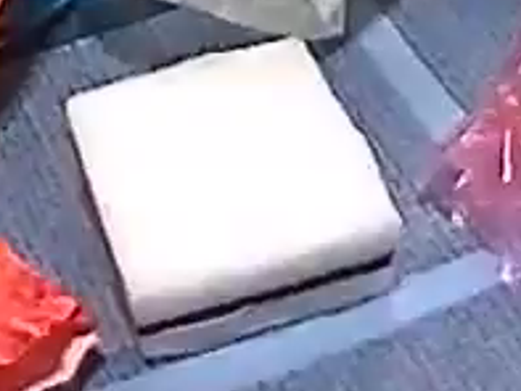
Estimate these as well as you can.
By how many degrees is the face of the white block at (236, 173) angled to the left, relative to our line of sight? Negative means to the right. 1
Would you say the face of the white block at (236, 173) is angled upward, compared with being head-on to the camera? yes
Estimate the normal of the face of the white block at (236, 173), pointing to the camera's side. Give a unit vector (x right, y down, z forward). [0.00, -0.55, -0.84]
